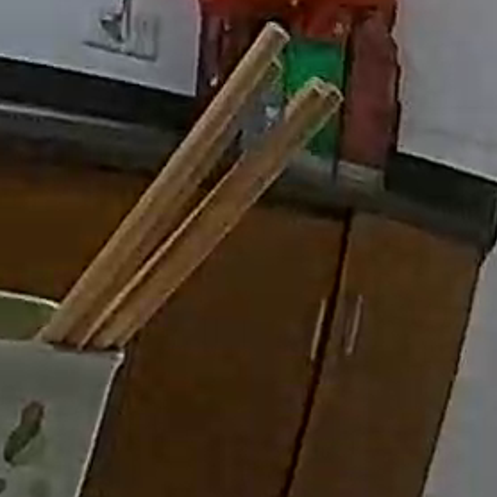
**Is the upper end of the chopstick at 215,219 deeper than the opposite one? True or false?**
false

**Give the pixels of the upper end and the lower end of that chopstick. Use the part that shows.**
331,83 and 91,353

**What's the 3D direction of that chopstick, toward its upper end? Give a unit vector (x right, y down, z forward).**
(0.69, -0.69, -0.22)

